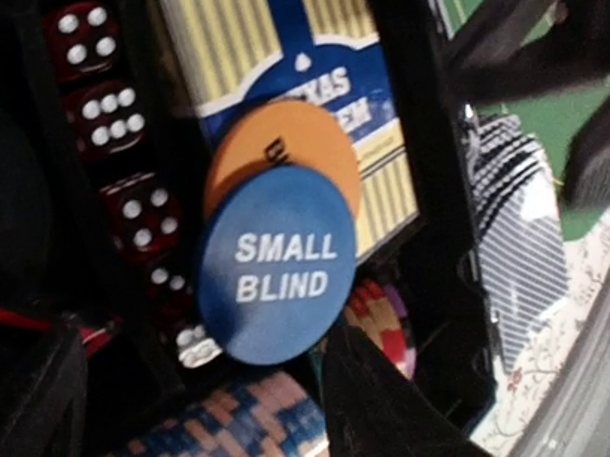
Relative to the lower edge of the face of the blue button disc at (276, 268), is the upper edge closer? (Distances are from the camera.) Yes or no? yes
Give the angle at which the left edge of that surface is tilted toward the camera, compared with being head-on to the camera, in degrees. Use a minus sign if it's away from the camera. 41
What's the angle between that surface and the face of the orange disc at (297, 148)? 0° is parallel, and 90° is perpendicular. 3 deg
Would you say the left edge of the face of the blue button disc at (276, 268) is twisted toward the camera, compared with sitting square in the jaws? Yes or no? yes
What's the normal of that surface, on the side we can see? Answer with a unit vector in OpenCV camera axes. (0.68, 0.14, -0.72)
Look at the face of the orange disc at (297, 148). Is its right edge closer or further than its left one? further
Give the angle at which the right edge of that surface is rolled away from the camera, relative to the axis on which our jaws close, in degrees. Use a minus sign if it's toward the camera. 32
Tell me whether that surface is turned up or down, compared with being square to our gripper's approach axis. up
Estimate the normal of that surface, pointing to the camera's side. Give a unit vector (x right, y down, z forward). (0.68, 0.08, -0.73)
